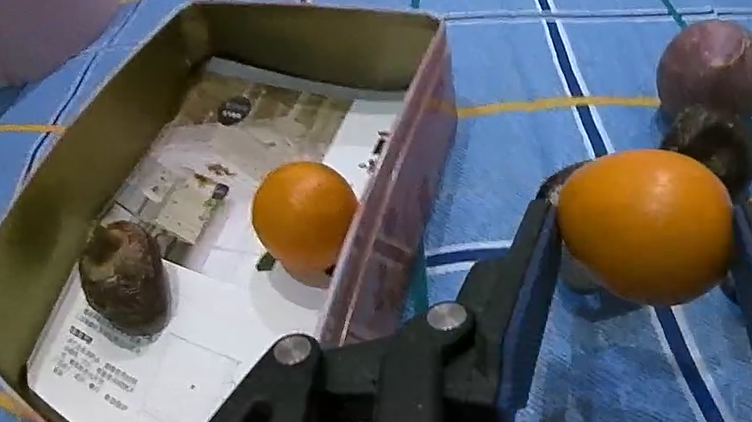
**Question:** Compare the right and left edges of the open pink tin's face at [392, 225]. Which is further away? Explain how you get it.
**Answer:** Normal (right, down, forward): x=0.92, y=0.09, z=-0.39
Result: Right.

